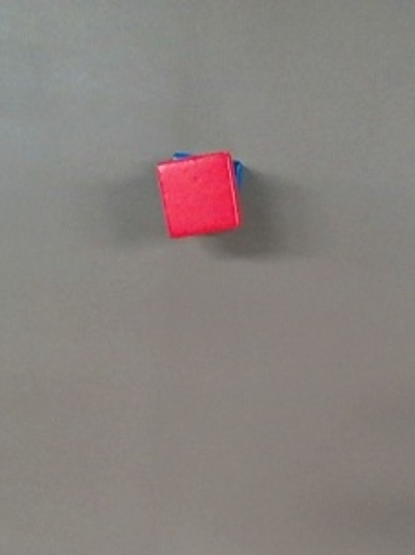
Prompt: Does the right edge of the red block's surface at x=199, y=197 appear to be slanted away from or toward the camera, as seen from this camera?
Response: Toward.

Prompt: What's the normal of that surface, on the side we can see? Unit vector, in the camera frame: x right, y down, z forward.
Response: (-0.14, 0.12, -0.98)

